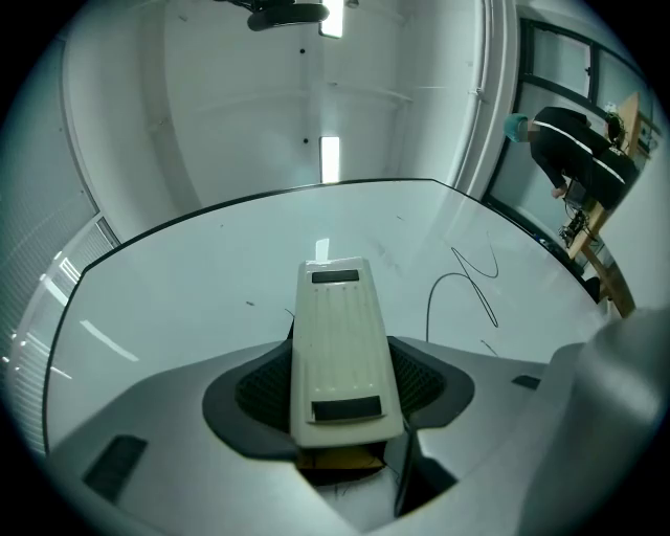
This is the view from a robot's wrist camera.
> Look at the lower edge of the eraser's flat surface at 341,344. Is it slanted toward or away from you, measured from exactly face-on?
Toward
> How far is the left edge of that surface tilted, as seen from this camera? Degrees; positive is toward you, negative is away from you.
4
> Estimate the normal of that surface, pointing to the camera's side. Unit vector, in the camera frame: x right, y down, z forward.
(0.04, -0.62, -0.78)
